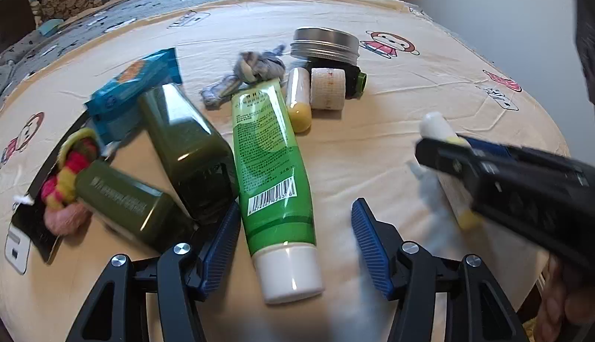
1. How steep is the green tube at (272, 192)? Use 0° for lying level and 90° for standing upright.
3°
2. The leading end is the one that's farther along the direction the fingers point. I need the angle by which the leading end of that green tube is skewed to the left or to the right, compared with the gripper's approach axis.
13° left
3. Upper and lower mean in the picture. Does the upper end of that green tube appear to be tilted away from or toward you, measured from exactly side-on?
away
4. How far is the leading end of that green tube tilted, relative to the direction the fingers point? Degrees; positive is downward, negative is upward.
-30
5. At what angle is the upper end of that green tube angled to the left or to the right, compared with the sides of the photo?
10° left
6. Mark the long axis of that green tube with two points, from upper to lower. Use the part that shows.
(256, 82) and (294, 300)
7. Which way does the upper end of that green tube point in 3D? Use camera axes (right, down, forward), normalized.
[-0.21, -0.77, 0.60]
